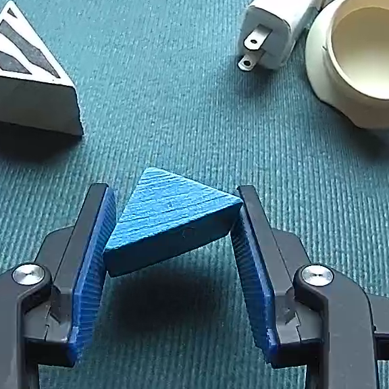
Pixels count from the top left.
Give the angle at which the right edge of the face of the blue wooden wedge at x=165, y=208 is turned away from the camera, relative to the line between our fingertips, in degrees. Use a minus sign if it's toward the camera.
-7

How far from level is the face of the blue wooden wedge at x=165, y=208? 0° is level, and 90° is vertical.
16 degrees

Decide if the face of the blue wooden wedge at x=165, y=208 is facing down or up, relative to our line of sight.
up

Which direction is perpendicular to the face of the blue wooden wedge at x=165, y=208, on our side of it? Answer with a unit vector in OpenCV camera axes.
x=-0.06, y=-0.62, z=-0.78

